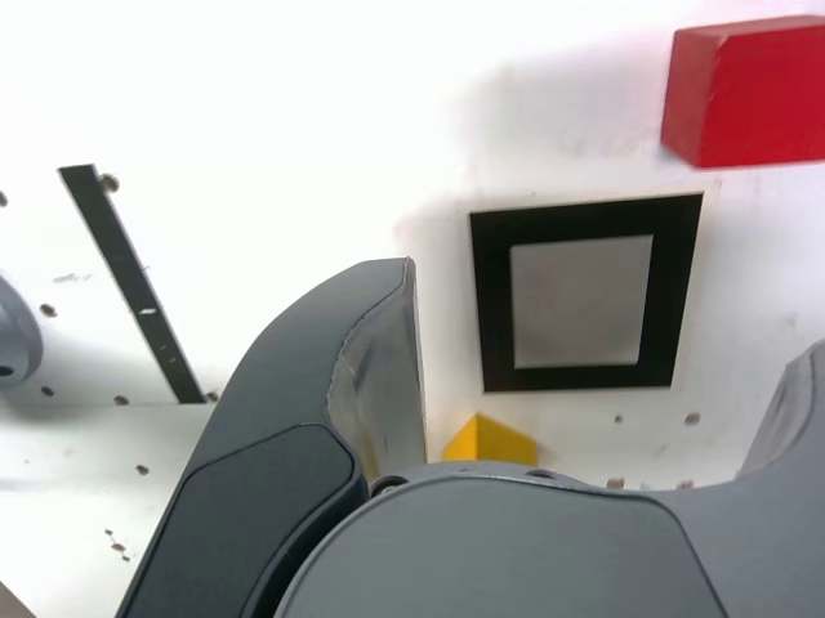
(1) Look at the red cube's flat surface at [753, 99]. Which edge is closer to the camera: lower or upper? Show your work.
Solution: Normal (right, down, forward): (-0.11, 0.53, -0.84)
Result: upper
